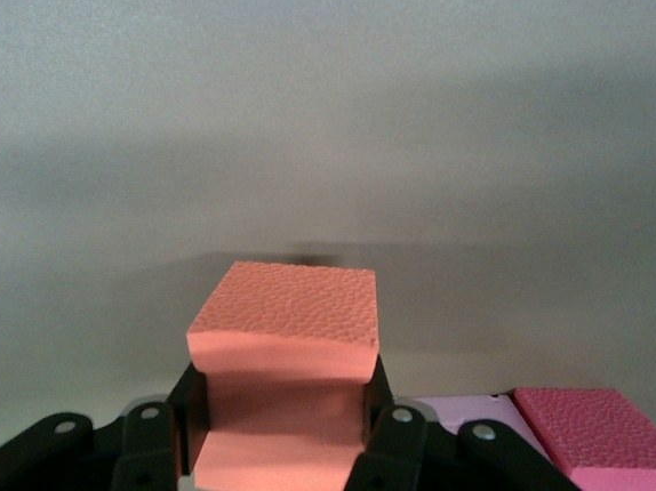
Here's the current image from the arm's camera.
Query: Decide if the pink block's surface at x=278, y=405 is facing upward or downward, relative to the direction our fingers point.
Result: downward
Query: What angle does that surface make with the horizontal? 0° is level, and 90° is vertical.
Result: 7 degrees
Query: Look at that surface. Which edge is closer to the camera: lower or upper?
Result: the upper edge
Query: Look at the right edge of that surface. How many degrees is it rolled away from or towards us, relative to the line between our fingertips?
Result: 5 degrees towards us
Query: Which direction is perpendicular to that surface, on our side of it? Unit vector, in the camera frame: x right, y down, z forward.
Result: (-0.06, 0.33, -0.94)
